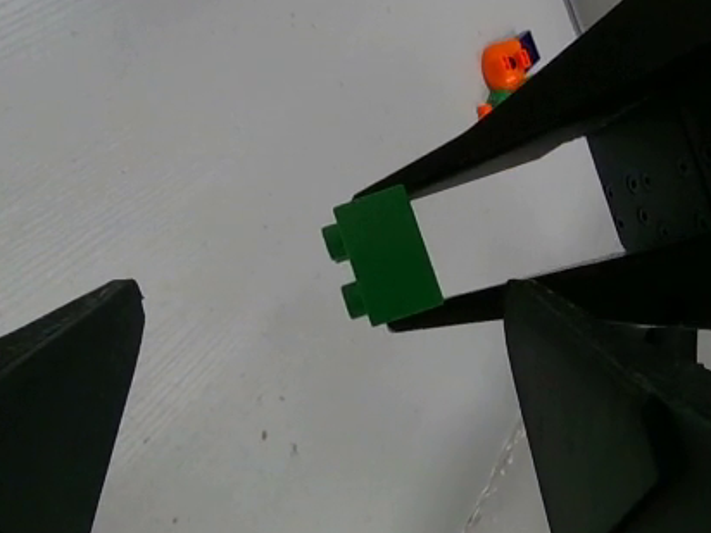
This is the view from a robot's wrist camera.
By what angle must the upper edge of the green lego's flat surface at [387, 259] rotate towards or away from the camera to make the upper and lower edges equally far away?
Turn it 2 degrees towards the camera
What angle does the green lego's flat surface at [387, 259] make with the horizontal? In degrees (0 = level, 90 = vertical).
46 degrees
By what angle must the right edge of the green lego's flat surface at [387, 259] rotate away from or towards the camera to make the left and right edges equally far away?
Turn it 2 degrees towards the camera
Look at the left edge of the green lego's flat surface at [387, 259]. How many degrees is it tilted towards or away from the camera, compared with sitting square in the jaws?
1 degree away
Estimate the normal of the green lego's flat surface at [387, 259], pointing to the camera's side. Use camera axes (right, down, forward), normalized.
(-0.01, -0.02, -1.00)
